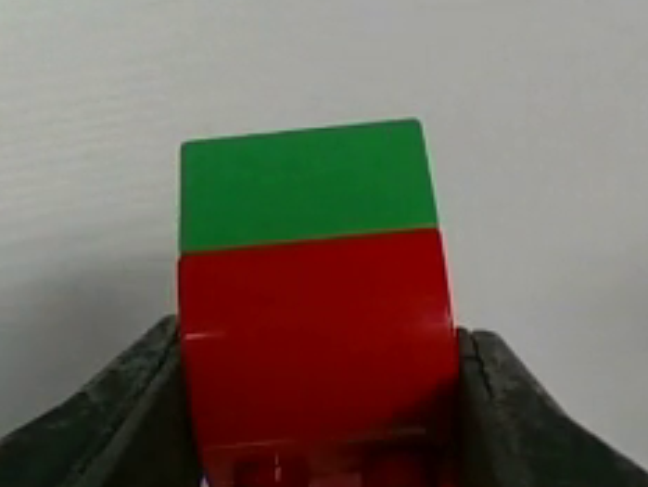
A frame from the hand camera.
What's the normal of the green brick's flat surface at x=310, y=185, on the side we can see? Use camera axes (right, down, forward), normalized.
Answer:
x=-0.05, y=-0.62, z=-0.78
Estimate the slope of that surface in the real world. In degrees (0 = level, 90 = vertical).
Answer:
51°
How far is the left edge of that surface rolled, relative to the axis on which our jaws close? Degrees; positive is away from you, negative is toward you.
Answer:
1
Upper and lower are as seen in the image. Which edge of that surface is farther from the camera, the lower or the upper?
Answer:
The upper edge
